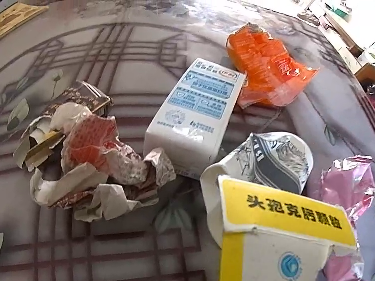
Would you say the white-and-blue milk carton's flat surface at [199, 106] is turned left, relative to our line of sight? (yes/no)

No

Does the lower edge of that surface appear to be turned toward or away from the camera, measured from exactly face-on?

Toward

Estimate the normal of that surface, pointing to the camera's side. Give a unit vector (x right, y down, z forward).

(0.18, -0.64, -0.75)

